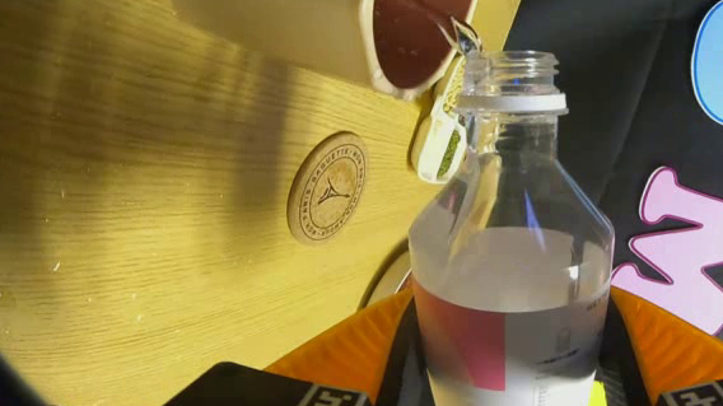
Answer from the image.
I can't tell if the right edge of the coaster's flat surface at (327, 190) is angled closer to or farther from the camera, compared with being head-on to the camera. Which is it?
Farther
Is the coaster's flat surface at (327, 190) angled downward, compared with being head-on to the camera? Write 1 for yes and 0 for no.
1
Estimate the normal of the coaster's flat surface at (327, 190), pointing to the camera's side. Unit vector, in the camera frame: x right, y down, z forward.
[0.84, 0.31, -0.45]
